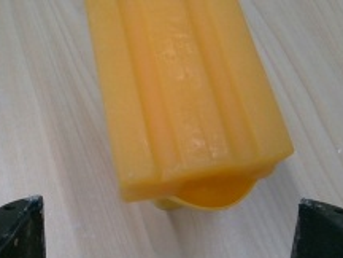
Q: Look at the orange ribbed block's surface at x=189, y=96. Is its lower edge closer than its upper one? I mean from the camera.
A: yes
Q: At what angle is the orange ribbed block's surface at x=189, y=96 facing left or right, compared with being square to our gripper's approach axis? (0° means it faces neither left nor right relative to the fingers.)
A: left by 2 degrees
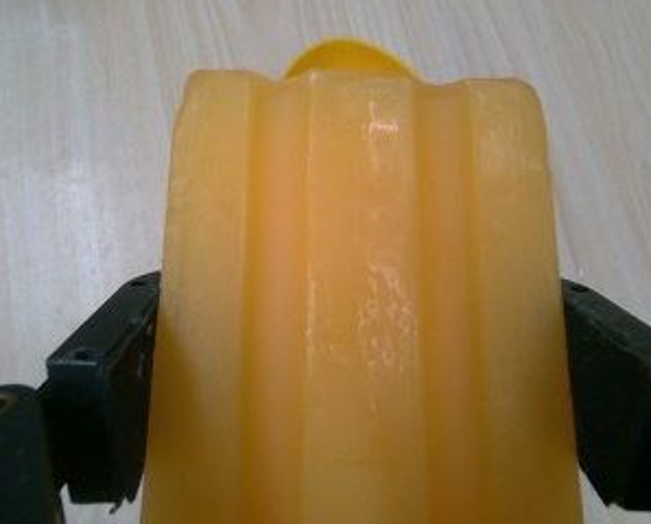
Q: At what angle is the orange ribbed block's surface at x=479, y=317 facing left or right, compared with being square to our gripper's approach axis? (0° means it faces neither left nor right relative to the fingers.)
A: left by 2 degrees
